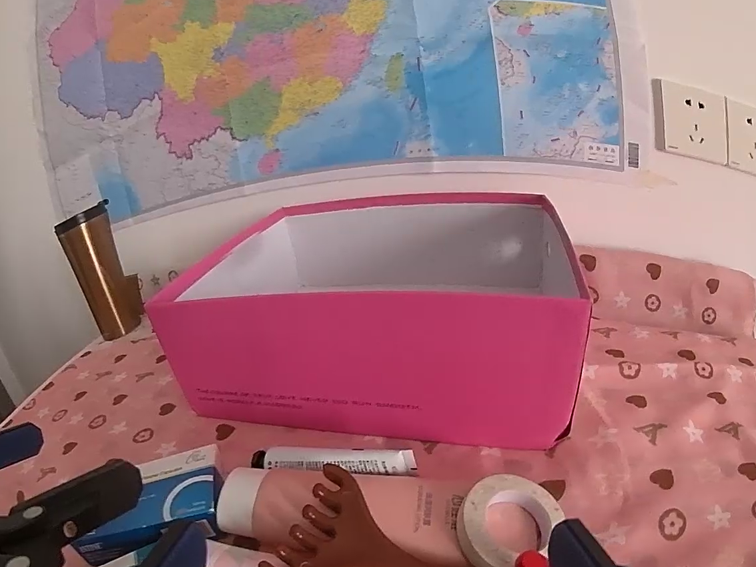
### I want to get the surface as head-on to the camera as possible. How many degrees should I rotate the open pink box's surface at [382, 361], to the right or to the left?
turn it 19 degrees right

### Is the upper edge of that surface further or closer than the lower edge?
closer

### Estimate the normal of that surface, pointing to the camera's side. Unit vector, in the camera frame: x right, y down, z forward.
[-0.27, 0.42, -0.87]

